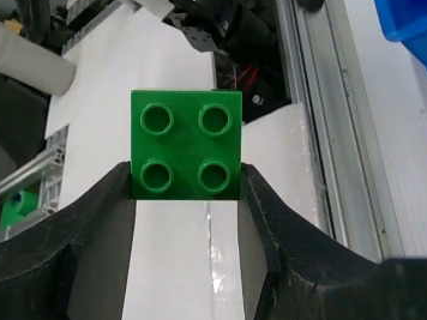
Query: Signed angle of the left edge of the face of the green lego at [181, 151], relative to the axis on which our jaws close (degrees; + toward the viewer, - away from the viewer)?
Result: 1
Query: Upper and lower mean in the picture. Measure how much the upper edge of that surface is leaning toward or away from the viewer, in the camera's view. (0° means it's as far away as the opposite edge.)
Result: 8 degrees toward the viewer
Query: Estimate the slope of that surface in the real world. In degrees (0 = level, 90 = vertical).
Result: 54 degrees
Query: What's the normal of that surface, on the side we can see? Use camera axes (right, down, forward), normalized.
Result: [0.03, 0.15, -0.99]
